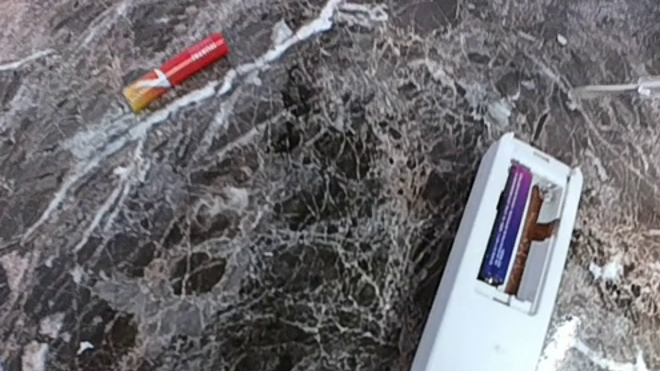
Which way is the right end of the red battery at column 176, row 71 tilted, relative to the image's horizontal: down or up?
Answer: up
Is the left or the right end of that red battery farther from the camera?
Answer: the right end
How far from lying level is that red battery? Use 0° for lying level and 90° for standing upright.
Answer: 0°
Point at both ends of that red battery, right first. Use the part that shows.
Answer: column 226, row 41 and column 128, row 104
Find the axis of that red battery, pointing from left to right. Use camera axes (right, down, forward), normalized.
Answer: (0.78, -0.55, 0.28)
